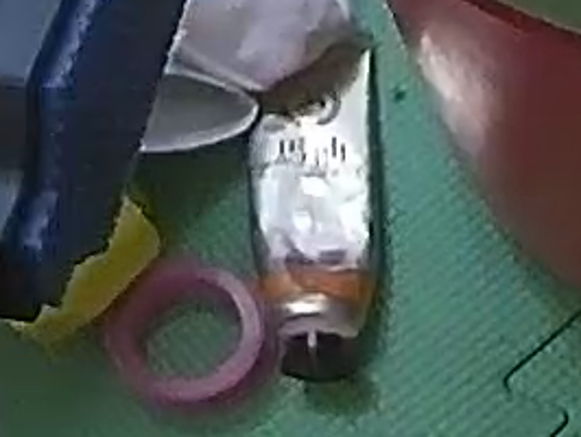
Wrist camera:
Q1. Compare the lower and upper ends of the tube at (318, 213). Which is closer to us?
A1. lower

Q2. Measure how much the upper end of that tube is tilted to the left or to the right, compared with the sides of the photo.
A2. 0 degrees

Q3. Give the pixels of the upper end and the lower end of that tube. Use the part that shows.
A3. (320, 43) and (318, 381)

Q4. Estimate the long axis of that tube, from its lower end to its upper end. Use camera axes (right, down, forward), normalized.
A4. (0.03, -0.88, 0.47)

